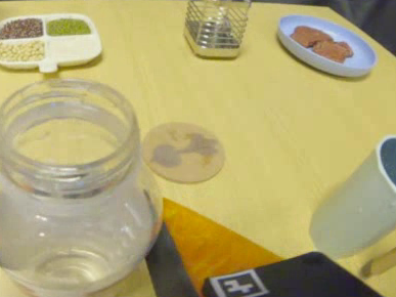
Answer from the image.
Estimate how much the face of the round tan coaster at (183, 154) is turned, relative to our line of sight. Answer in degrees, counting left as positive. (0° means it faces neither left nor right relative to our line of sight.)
-20
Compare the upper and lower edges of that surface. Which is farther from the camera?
The upper edge
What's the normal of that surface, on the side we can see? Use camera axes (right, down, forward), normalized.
(0.32, -0.54, -0.78)
